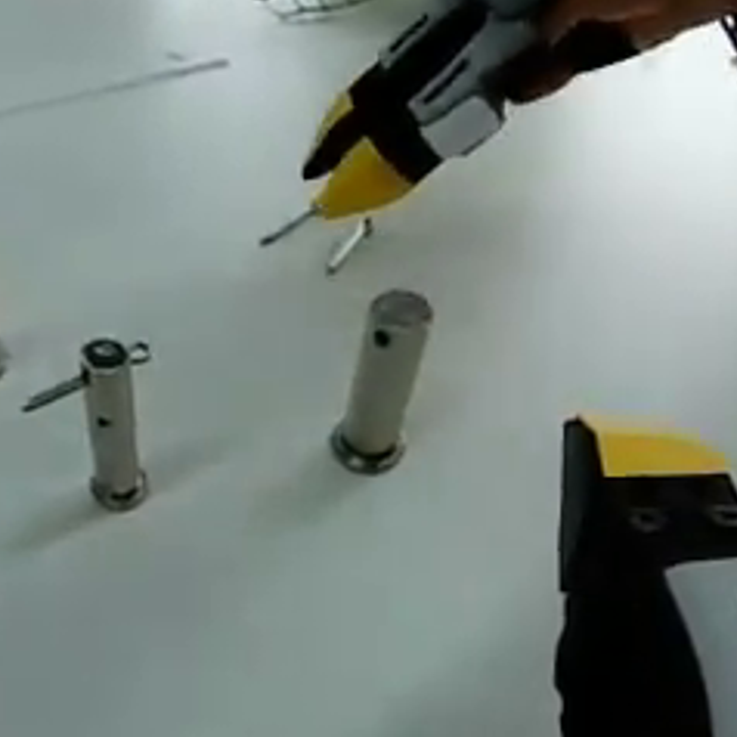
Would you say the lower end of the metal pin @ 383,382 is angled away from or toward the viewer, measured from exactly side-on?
away from the viewer

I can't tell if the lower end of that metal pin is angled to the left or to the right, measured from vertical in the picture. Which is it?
to the left

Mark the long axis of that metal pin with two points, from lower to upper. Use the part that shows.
358,472 and 405,290

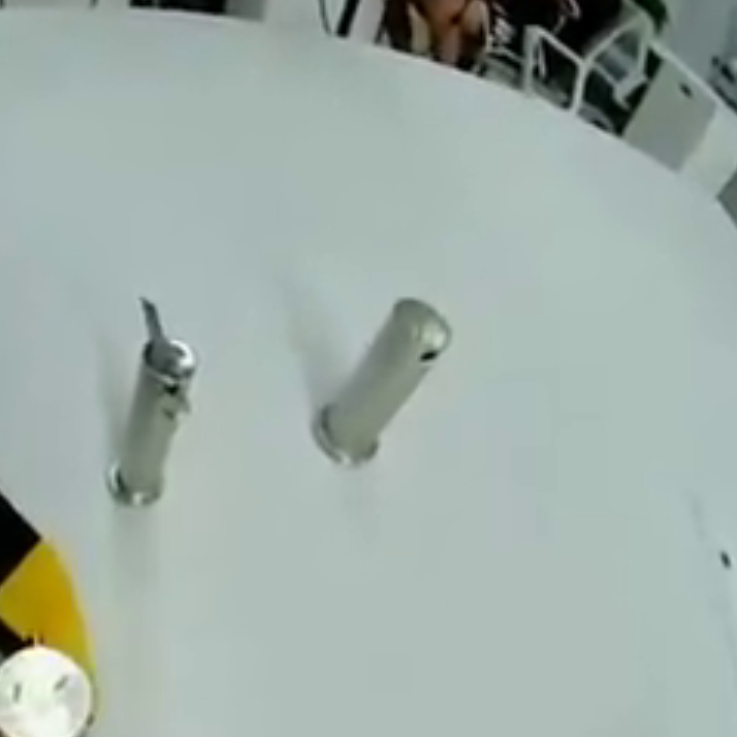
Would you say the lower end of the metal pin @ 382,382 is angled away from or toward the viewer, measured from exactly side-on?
away from the viewer

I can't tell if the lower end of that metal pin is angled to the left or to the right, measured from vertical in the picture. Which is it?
to the left

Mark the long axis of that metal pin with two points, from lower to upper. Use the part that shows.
328,453 and 434,310

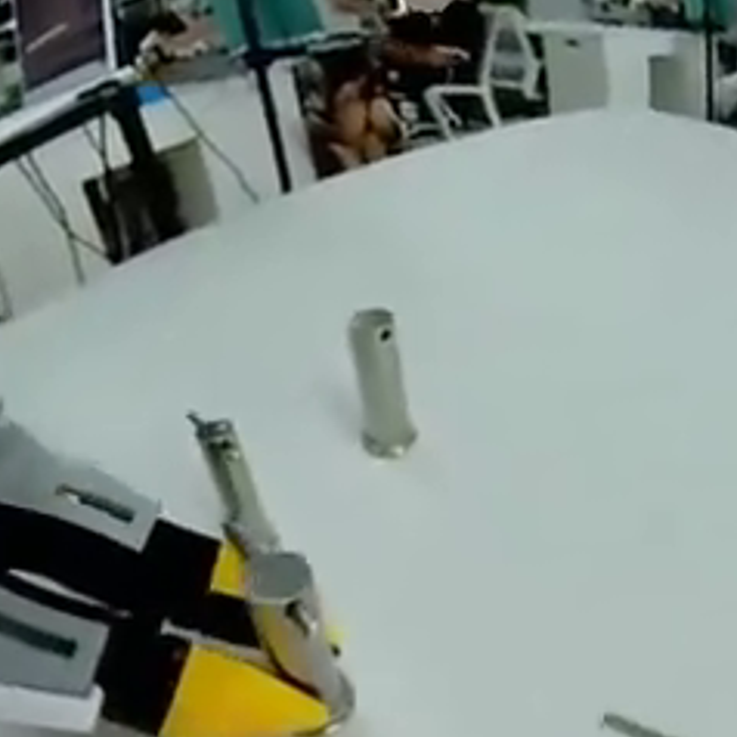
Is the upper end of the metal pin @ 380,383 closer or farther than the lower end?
closer

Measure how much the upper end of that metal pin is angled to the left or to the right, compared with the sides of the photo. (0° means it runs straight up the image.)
to the left by 9 degrees

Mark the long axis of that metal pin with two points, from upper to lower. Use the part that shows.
368,310 and 392,457

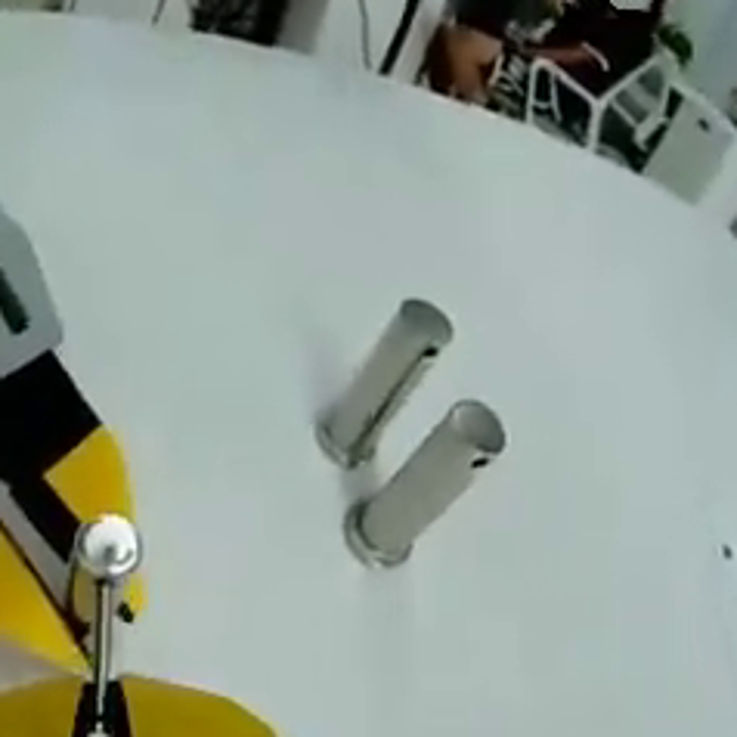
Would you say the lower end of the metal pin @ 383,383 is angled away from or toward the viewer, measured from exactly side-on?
away from the viewer

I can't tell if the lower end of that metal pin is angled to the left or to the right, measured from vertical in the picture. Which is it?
to the left

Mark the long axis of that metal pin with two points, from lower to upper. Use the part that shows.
330,457 and 433,307

